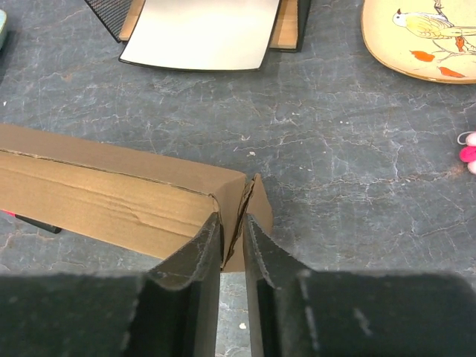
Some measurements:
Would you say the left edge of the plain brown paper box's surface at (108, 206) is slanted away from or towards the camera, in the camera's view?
away

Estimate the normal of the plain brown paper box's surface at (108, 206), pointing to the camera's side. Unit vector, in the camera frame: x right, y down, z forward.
(-0.25, -0.03, -0.97)

